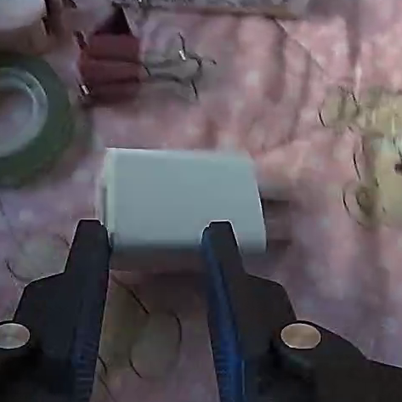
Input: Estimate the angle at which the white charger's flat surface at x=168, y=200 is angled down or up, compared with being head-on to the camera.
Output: Up by 34 deg.
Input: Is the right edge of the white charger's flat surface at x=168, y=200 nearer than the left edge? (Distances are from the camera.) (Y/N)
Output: N
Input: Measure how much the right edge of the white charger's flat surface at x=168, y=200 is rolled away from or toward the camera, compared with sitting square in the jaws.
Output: Away by 6 deg.
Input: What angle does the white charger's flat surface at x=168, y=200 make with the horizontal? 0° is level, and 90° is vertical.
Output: 16 deg.
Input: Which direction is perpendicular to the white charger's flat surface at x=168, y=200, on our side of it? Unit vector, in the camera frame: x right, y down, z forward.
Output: [0.18, -0.55, -0.82]
